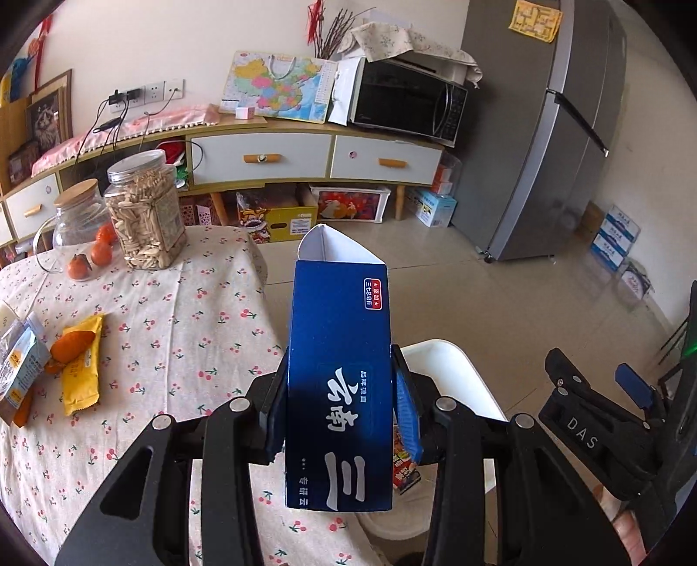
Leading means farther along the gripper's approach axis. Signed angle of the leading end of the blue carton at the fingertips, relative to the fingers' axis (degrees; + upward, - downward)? 49
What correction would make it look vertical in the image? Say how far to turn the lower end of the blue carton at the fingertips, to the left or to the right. Turn it 1° left.
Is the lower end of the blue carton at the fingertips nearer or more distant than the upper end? Nearer.
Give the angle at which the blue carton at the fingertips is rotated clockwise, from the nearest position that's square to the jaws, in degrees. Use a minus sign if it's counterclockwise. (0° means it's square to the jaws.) -1
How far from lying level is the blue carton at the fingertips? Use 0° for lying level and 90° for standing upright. 23°.
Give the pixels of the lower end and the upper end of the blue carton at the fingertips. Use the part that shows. (341, 512) and (337, 224)
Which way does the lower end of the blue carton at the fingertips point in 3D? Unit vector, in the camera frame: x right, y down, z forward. [0.03, 0.90, -0.44]
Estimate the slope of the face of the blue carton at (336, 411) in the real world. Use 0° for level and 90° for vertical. 25°.
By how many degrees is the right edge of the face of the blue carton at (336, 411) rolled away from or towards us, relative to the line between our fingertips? 4° away.
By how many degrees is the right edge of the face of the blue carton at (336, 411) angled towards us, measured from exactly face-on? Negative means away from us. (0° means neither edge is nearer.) -4
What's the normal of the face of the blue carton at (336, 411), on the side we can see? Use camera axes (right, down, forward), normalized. [0.11, -0.43, -0.90]
